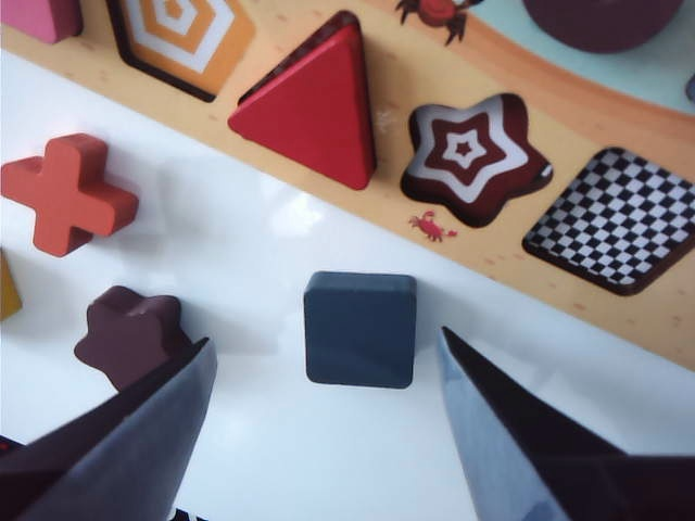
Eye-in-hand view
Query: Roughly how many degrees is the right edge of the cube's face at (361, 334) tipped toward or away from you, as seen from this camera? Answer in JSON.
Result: {"direction": "toward", "degrees": 5}
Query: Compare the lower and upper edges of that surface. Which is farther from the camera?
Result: lower
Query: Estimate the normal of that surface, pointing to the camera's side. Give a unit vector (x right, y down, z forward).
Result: x=-0.10, y=0.36, z=-0.93
